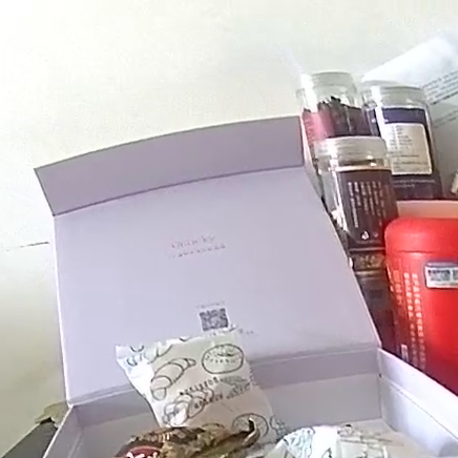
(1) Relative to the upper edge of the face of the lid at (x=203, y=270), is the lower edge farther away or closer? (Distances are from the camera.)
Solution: closer
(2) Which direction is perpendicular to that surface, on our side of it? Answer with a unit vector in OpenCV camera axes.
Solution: x=-0.09, y=-0.73, z=-0.67
